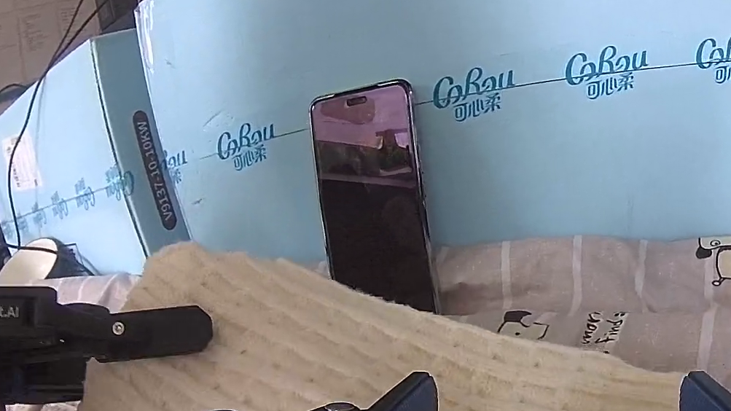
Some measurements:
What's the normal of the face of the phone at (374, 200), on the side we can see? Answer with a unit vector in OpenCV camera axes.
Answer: (-0.43, 0.06, -0.90)
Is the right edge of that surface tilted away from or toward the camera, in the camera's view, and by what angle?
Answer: toward by 24°
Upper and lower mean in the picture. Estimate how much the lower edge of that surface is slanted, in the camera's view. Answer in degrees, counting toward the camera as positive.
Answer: -3
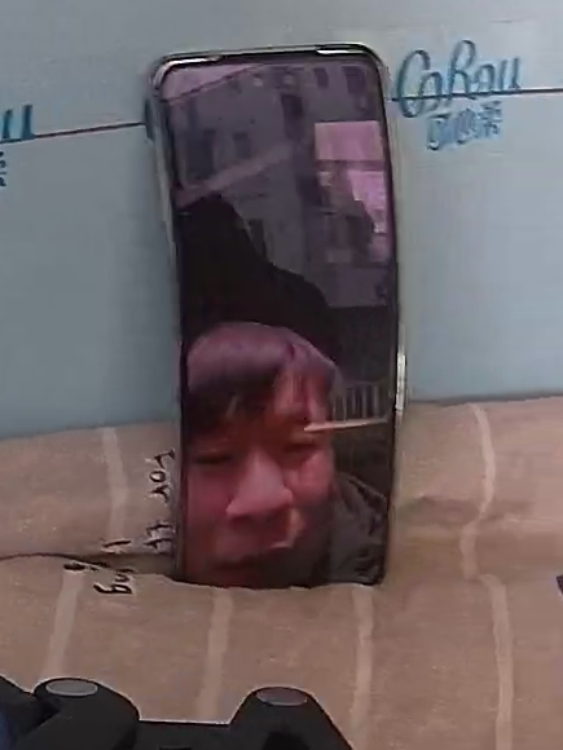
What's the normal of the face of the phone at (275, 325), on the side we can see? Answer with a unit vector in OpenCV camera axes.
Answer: (0.22, 0.23, -0.95)
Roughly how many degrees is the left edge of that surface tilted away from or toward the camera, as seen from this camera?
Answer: toward by 13°
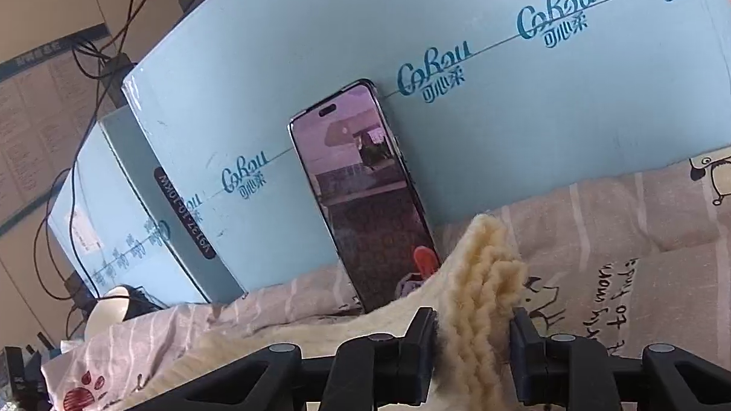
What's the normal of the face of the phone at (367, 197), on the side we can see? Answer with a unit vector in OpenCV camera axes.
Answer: (-0.47, 0.21, -0.86)
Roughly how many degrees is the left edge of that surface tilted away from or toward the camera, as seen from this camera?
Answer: away by 29°
